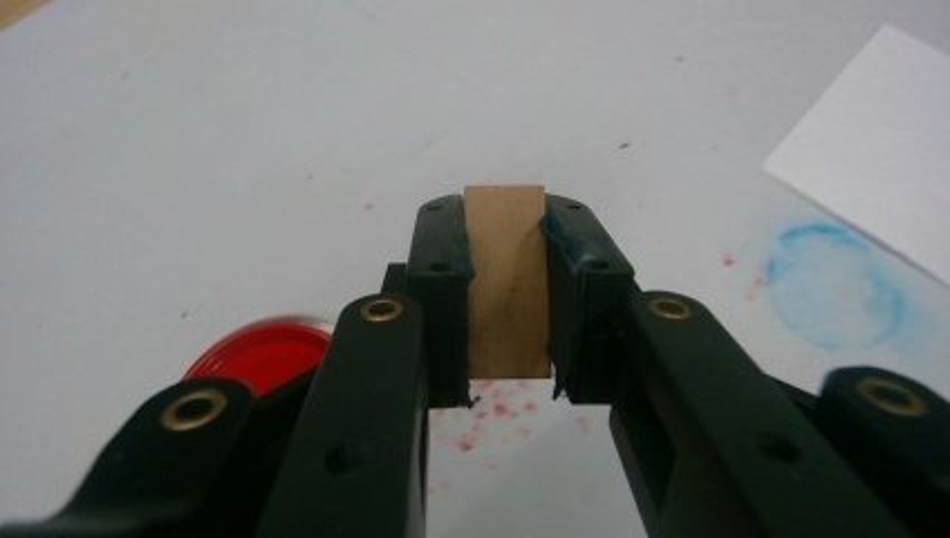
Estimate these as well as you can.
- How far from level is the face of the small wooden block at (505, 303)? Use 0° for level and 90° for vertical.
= 20°
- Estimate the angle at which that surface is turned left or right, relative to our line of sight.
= right by 6°
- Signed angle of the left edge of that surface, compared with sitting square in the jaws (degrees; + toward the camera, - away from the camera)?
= 2
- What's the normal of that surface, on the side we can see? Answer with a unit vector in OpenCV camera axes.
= [0.04, -0.07, -1.00]
